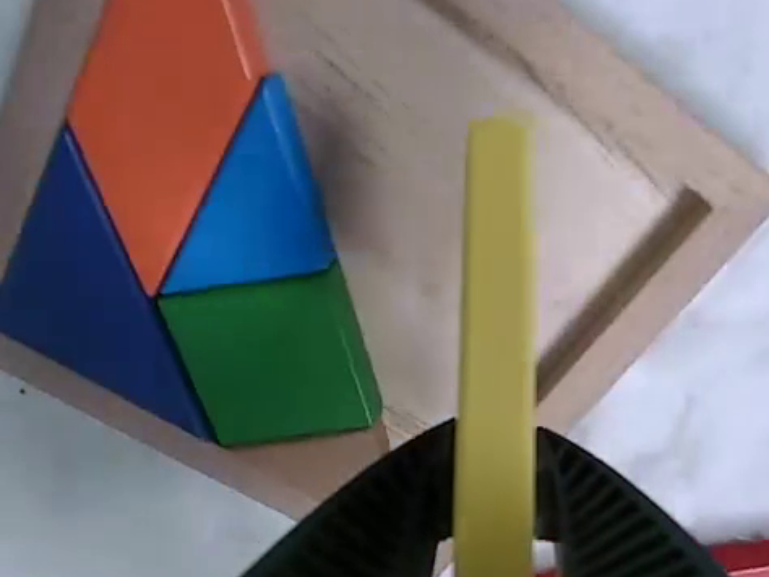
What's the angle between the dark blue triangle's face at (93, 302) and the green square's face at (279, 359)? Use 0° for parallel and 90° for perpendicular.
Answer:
0°
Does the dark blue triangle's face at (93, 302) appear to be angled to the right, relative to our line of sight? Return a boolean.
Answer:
false
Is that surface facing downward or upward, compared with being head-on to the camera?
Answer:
down
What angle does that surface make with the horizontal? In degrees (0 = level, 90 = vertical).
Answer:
1°
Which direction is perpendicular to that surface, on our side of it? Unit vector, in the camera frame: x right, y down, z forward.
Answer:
x=-0.22, y=0.39, z=-0.90
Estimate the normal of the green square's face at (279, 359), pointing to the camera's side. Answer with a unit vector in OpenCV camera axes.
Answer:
x=-0.21, y=0.39, z=-0.90
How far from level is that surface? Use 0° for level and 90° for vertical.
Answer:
1°
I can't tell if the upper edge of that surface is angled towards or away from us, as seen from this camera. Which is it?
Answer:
towards
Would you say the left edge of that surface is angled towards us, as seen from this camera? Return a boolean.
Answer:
false
